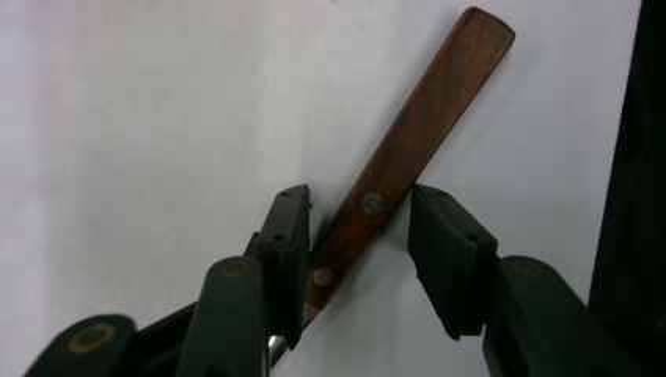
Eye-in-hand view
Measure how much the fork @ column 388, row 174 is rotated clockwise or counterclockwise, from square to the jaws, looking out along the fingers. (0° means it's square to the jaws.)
Clockwise by 32 degrees.
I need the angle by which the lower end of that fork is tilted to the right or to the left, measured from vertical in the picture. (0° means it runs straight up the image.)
To the left by 33 degrees.
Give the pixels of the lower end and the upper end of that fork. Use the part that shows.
column 296, row 316 and column 492, row 14
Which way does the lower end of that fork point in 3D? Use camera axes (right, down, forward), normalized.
(-0.53, 0.84, 0.14)
